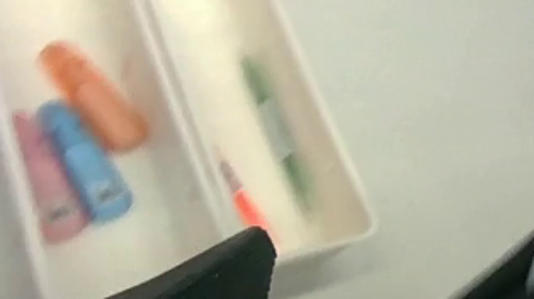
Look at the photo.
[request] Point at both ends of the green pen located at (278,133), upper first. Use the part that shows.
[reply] (246,57) and (308,206)
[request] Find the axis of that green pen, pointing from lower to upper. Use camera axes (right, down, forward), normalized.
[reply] [-0.33, -0.85, 0.42]
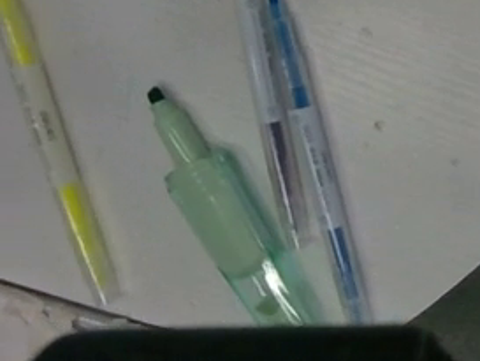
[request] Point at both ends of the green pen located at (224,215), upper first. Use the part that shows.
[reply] (151,89) and (296,336)
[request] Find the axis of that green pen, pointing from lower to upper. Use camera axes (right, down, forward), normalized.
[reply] [-0.48, -0.88, -0.05]
